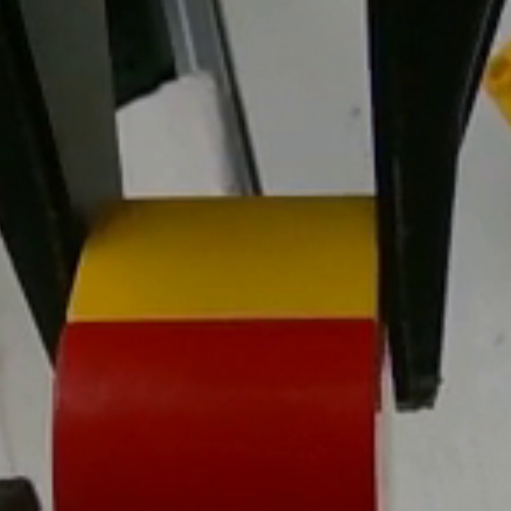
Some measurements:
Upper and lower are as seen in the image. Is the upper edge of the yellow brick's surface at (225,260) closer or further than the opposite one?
Further.
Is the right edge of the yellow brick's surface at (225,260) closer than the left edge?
Yes.
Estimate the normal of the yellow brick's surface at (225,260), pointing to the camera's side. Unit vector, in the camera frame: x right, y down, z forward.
[-0.10, -0.71, -0.69]
